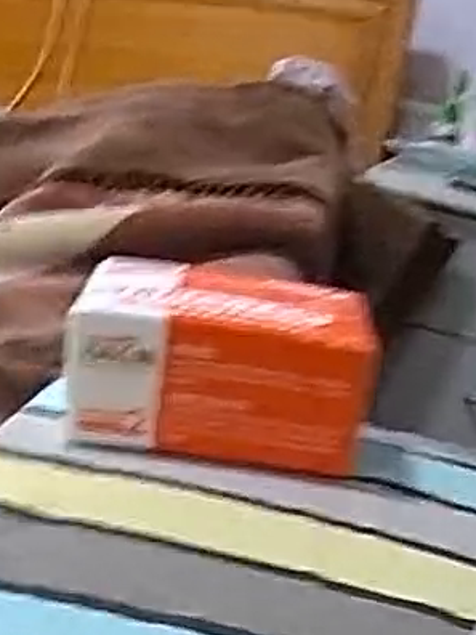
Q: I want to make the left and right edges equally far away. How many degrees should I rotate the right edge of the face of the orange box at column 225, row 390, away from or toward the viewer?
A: turn it away from the viewer by 3°
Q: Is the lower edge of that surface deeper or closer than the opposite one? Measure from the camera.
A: deeper
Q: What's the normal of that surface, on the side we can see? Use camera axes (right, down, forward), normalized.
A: [-0.04, 0.24, -0.97]
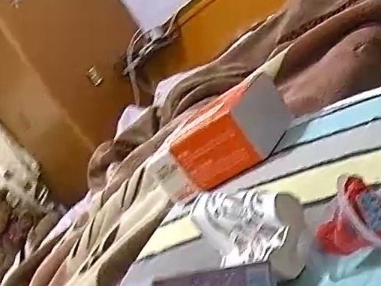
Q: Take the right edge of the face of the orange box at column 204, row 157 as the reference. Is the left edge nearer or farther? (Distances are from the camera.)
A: farther
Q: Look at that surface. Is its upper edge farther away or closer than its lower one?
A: closer
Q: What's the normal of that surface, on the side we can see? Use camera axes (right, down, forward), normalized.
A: [-0.45, 0.49, -0.75]
